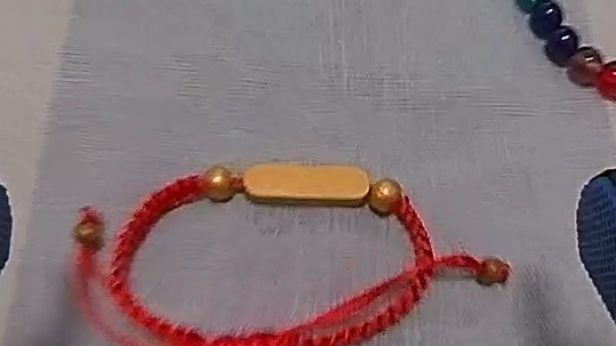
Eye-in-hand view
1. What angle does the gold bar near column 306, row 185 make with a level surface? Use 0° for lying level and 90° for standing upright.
2 deg.
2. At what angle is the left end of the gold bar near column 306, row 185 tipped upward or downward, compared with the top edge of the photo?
2 deg up.
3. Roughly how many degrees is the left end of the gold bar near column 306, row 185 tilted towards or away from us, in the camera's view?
3 deg towards.
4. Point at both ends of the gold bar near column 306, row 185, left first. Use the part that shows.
column 242, row 182 and column 370, row 187
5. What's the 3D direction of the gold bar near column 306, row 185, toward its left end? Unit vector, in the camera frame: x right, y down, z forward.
[-1.00, -0.04, -0.06]
